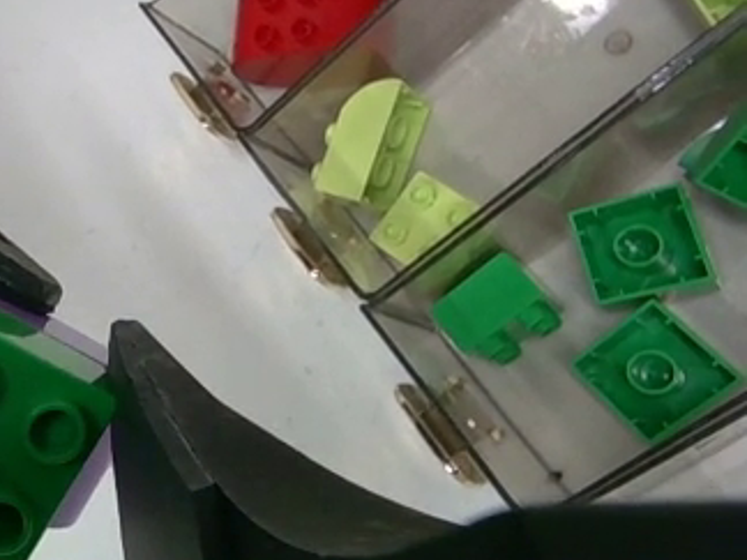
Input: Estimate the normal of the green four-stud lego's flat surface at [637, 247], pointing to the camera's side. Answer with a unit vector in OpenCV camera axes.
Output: x=-0.38, y=-0.11, z=-0.92
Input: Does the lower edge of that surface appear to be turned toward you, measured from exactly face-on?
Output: Yep.
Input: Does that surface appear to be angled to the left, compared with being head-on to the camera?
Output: Yep.
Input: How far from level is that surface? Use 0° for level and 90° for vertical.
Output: 3 degrees.
